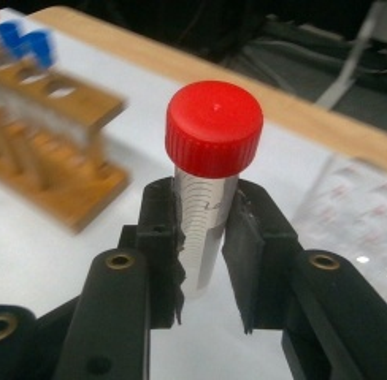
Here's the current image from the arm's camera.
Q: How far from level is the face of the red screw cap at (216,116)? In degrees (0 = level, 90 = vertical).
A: 8°
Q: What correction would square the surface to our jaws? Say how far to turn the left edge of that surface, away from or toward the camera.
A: Turn it away from the camera by 2°
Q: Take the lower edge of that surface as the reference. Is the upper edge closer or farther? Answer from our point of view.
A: Farther
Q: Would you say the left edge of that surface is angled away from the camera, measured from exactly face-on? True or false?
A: False
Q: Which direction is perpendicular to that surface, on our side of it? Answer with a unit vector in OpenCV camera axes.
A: (0.10, -0.54, -0.83)
